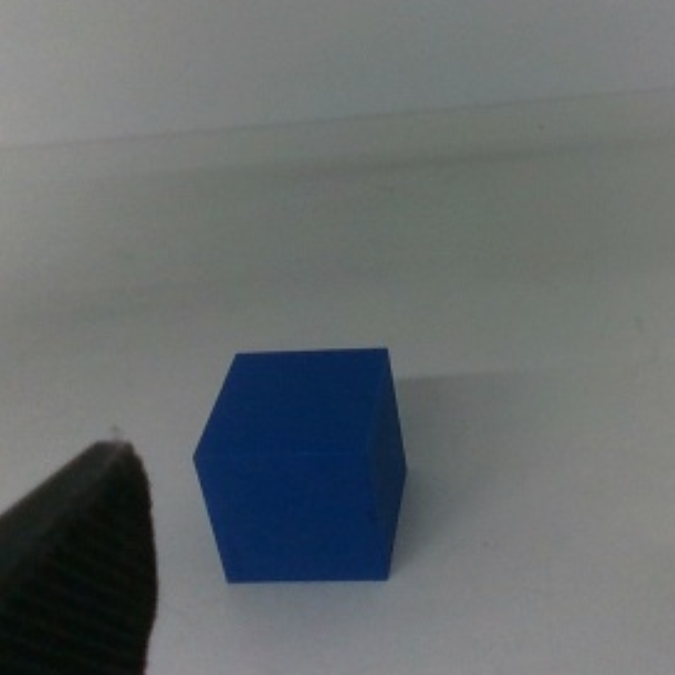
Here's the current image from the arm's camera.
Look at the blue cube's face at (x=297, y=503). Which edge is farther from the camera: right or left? The left edge.
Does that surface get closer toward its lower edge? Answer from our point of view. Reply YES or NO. NO
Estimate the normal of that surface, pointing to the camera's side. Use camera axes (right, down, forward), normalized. [-0.09, 0.60, -0.79]
